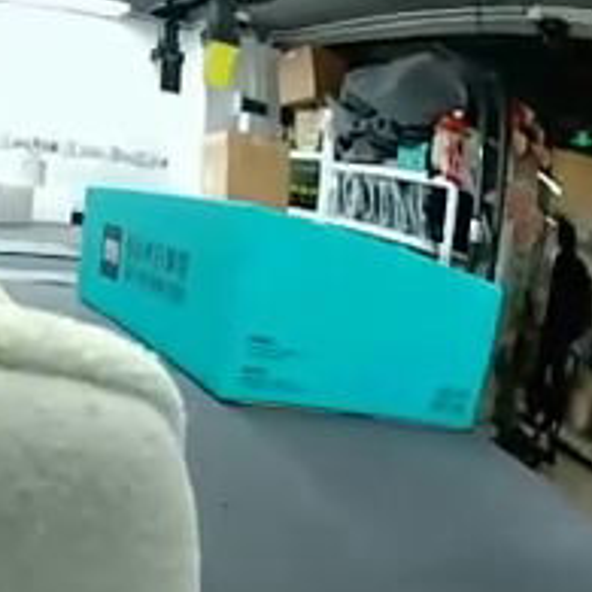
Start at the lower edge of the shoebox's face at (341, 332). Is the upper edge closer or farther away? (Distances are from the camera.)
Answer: closer
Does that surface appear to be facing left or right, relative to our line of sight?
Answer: right
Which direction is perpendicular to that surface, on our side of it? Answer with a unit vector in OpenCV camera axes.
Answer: [0.56, 0.22, -0.80]
